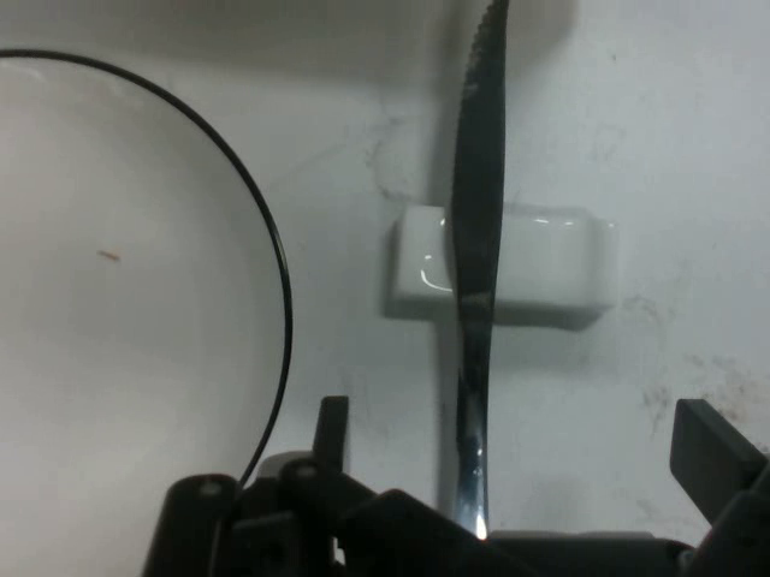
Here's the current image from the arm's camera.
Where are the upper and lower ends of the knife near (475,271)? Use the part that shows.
(483,0) and (469,537)

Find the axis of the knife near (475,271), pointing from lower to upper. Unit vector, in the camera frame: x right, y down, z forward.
(0.03, -1.00, 0.04)

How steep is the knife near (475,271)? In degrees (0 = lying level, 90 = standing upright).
7 deg

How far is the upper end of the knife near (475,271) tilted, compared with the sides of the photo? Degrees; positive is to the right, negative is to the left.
1

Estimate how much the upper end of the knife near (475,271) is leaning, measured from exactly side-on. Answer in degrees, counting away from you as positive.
5

